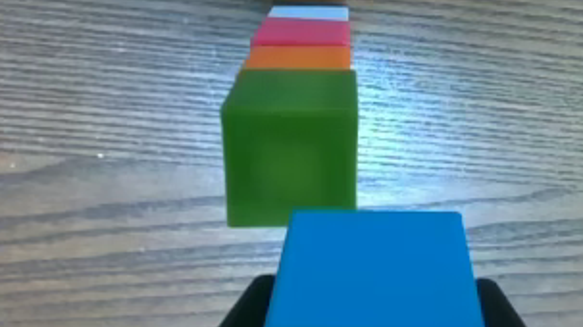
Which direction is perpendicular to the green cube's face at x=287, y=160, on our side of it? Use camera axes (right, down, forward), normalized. x=-0.12, y=0.40, z=-0.91
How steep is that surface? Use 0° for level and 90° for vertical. 2°
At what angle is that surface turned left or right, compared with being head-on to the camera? Left by 8°
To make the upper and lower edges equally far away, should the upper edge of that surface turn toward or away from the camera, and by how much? Turn it away from the camera by 24°
